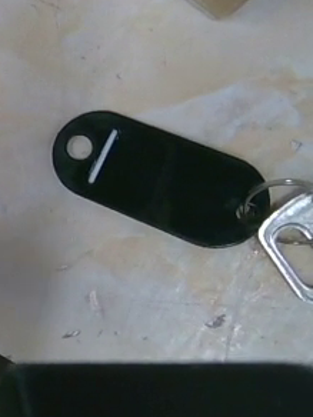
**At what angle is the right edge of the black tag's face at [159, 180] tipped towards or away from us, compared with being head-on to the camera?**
6° away

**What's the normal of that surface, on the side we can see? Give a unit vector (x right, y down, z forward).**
(0.10, 0.02, -1.00)

